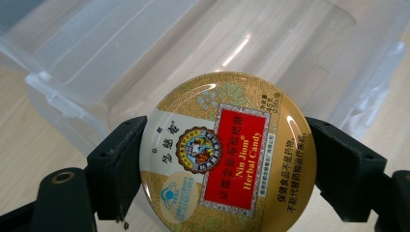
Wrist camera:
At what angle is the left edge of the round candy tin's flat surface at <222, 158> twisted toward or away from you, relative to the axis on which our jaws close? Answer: away by 2°
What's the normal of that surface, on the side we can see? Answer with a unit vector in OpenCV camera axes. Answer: x=-0.03, y=-0.09, z=-1.00
